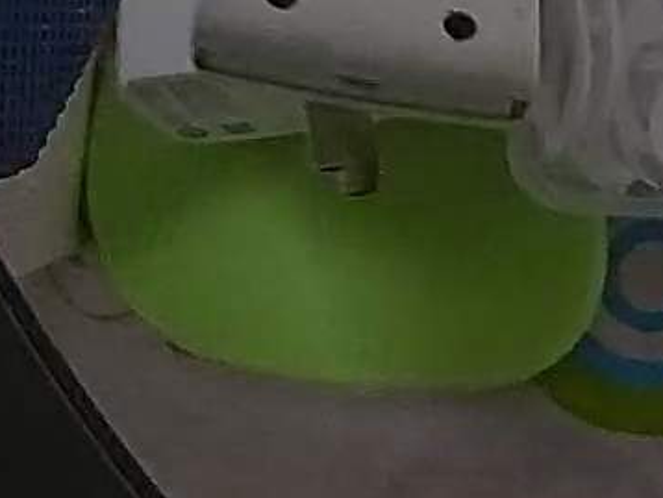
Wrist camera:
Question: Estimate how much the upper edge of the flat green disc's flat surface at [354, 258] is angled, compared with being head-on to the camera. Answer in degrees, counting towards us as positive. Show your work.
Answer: Normal (right, down, forward): [-0.32, 0.02, -0.95]
Result: 2

